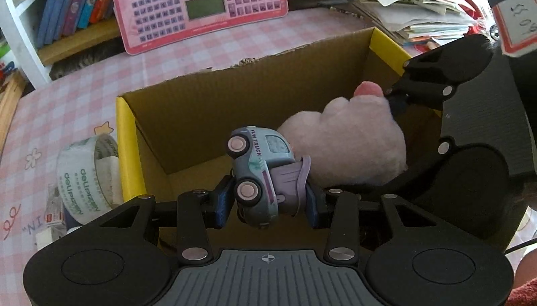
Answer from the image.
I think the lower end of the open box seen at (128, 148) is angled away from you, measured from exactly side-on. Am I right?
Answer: nope
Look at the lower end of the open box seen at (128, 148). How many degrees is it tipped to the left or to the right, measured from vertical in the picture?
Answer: 8 degrees right
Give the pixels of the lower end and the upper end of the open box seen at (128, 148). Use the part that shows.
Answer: (138, 198) and (123, 97)
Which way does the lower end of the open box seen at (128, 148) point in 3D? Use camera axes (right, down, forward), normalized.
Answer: [0.43, 0.80, -0.42]
